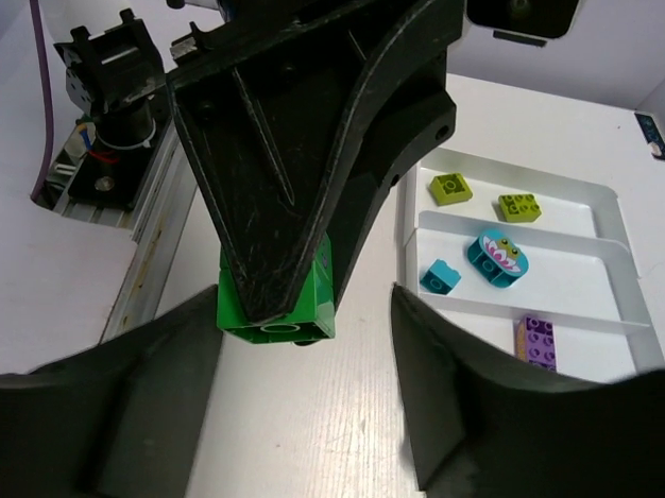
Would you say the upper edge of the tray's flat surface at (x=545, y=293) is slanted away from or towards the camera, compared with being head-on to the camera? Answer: Away from the camera
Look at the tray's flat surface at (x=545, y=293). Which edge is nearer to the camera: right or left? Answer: The left edge
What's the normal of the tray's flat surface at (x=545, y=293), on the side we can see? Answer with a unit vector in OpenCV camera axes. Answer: x=0.16, y=-0.51, z=-0.85
